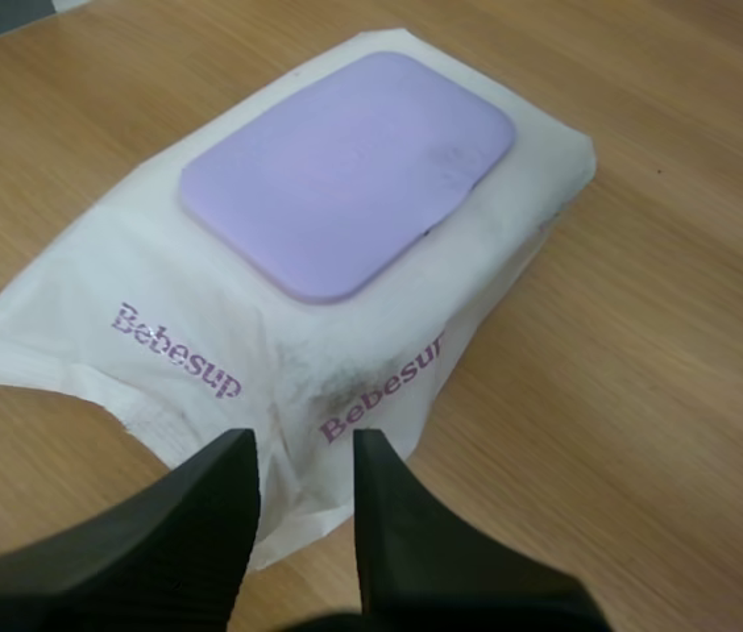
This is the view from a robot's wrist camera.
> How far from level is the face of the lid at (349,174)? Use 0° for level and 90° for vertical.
1°
